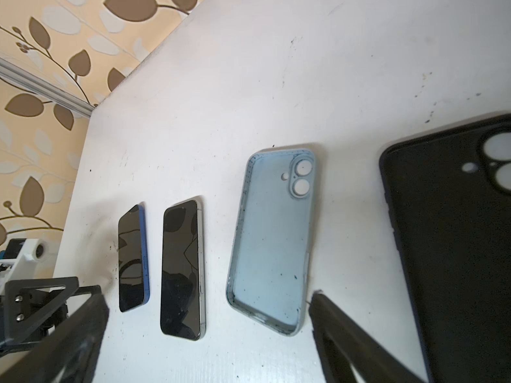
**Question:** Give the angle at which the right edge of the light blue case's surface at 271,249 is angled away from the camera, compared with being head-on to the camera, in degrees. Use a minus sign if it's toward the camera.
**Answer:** -26

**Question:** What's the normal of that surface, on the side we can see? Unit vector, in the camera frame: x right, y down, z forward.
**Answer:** [-0.50, -0.24, -0.83]

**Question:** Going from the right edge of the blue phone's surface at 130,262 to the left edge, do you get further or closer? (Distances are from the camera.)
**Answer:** Further.

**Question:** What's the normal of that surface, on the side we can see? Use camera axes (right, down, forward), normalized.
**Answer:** [-0.49, -0.22, -0.84]

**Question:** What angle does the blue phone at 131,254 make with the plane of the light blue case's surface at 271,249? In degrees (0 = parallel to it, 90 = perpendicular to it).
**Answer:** 1 degree.

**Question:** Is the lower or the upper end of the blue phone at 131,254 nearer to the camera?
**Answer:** Lower.

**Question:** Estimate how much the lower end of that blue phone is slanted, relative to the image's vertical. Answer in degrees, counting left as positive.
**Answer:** -1

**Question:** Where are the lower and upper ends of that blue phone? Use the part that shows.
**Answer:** 132,310 and 131,204

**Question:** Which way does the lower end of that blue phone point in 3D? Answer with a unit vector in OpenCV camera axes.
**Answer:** [0.27, 0.88, -0.39]

